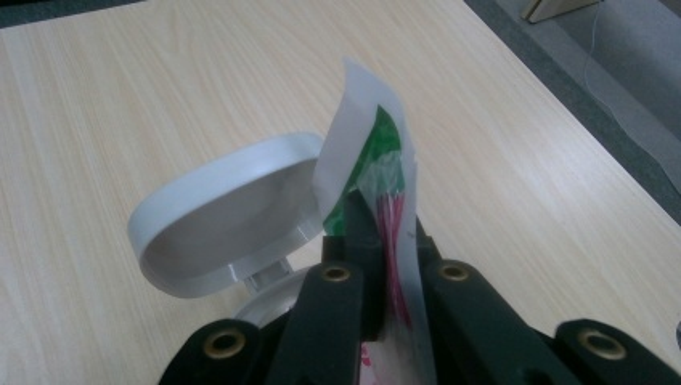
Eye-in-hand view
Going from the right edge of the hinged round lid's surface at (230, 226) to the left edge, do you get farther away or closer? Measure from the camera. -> closer
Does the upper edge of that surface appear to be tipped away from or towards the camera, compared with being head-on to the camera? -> towards
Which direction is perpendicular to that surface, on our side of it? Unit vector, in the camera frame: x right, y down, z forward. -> (0.56, 0.78, -0.30)
